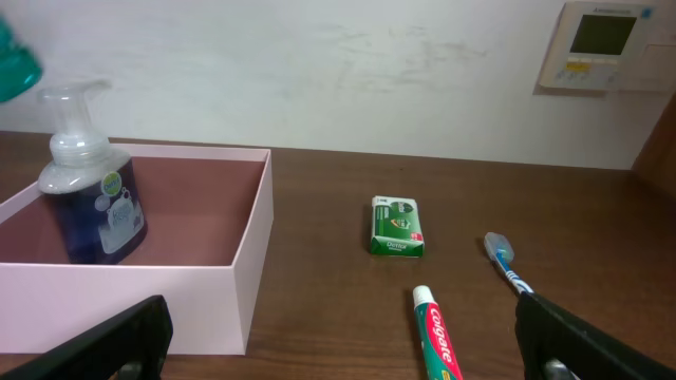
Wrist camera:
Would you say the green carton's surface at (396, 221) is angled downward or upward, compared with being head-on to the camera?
Up.
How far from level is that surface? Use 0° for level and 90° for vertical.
3 degrees.
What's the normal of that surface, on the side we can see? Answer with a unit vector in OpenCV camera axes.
[0.04, -0.85, -0.53]
